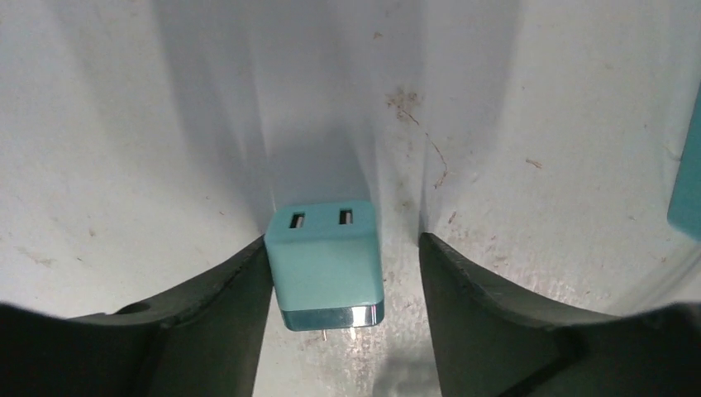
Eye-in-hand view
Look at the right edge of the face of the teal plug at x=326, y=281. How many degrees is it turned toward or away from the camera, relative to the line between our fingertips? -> 0 degrees
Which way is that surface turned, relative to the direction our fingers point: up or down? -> up
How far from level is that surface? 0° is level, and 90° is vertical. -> 6 degrees
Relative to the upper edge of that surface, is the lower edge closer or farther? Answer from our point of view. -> farther
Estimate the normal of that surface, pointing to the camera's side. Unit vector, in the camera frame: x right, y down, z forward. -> x=-0.01, y=0.38, z=-0.92
